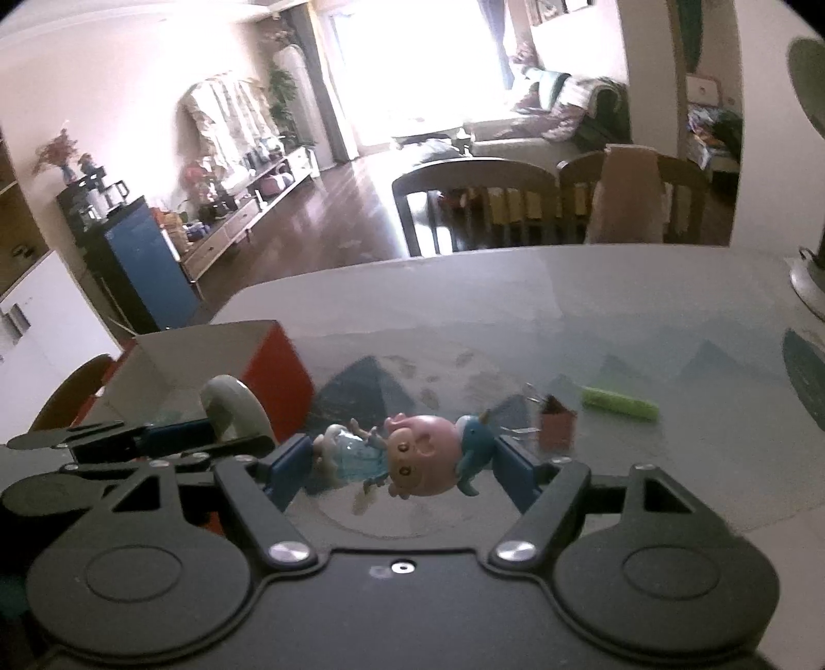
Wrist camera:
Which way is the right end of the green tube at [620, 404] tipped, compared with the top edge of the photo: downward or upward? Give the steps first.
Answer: Ends: right [658, 414]; left [581, 394]
Result: Down.
